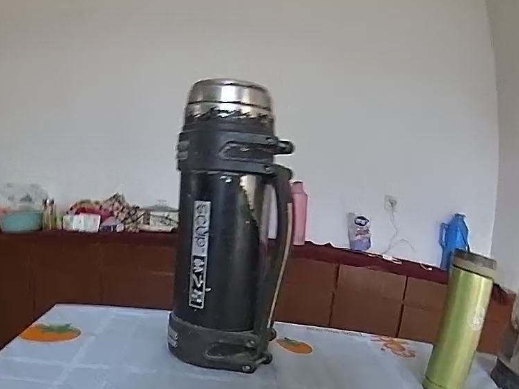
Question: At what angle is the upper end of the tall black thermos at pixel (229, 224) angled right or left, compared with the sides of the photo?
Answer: Right by 1°.

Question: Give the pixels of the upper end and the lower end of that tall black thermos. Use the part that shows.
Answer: (228, 79) and (223, 371)

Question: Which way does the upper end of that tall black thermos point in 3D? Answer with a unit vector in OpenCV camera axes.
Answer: x=0.04, y=-1.00, z=0.03

